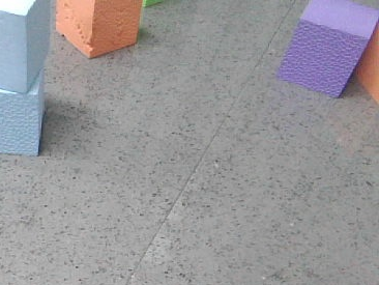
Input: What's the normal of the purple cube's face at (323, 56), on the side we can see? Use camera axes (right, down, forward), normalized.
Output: x=-0.36, y=0.52, z=-0.77
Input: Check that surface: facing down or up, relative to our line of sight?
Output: Down.
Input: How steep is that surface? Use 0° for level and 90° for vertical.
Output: 90 deg.
